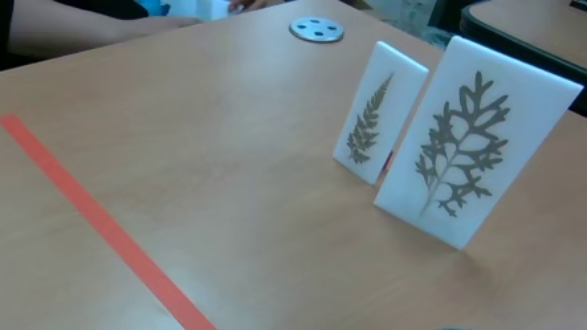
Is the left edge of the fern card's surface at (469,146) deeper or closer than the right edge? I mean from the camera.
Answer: deeper
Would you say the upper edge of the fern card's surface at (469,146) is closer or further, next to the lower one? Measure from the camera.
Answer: closer
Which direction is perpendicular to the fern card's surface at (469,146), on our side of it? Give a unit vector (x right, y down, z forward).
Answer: (-0.53, 0.34, -0.78)
